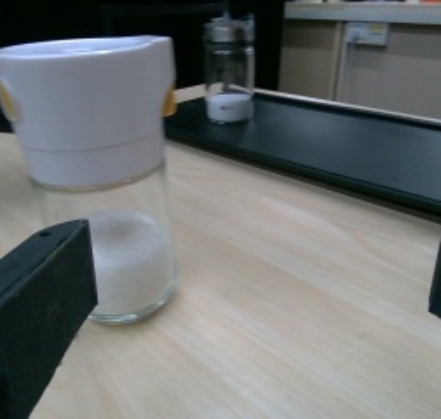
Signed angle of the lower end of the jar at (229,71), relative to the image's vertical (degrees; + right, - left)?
0

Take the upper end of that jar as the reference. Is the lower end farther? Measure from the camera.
Yes

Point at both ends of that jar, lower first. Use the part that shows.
(228,123) and (229,16)

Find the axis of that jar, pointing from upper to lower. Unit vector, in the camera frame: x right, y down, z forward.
[0.00, 0.88, 0.48]

